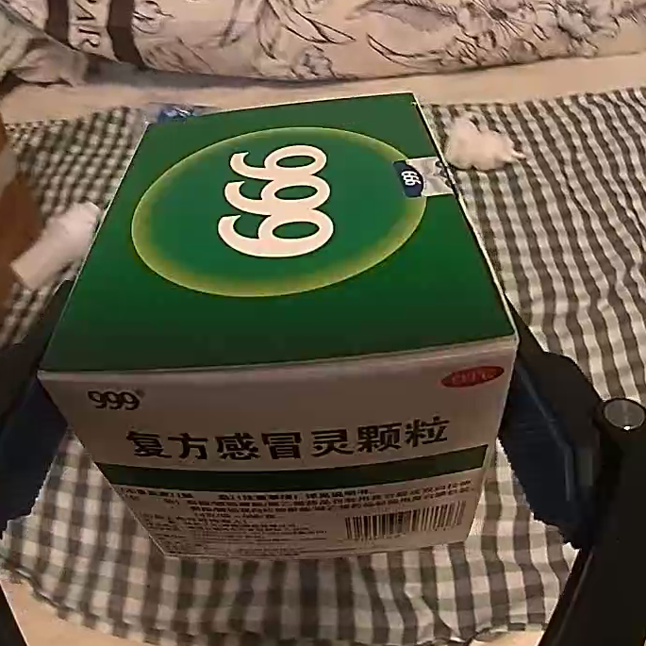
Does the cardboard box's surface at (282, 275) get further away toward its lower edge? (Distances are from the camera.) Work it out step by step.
Normal (right, down, forward): (-0.07, -0.69, -0.72)
Result: No
